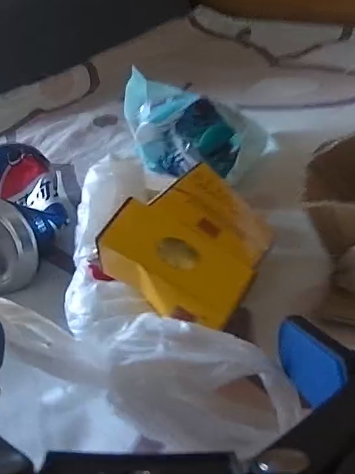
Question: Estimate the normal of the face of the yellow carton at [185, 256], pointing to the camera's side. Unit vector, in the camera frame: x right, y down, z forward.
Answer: x=0.36, y=-0.46, z=-0.81

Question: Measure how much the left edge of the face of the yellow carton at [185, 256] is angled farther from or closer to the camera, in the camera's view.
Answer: Closer by 25°

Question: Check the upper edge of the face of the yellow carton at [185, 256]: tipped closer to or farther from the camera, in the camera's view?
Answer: Farther

